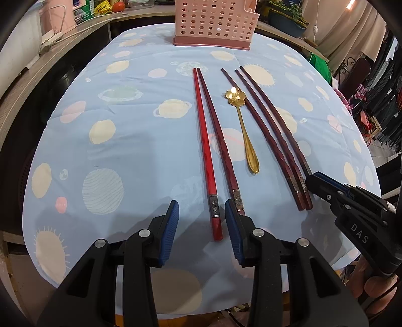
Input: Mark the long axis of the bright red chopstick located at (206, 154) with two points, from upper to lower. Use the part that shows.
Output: (194, 68) and (218, 241)
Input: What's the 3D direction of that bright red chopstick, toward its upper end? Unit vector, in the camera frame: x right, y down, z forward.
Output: x=-0.10, y=-0.90, z=0.42
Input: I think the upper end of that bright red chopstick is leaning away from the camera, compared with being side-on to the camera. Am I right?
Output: yes
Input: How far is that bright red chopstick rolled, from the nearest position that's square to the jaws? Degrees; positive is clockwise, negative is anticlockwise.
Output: -8
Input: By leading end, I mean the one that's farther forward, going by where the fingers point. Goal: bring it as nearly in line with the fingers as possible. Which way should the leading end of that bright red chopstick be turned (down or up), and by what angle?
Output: turn it down by 50 degrees
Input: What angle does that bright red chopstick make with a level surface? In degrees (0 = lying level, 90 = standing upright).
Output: 0 degrees
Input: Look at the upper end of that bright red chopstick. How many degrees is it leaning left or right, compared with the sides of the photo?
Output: left by 8 degrees
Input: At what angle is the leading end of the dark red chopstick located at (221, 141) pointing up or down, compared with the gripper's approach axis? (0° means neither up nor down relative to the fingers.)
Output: up by 50 degrees
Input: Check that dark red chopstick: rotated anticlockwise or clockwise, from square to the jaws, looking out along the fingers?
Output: anticlockwise
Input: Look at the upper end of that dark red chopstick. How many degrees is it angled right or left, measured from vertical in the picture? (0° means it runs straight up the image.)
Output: left by 16 degrees
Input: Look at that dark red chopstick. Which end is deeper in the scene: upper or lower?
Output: the upper end
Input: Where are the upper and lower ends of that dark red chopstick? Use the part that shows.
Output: (198, 68) and (240, 216)
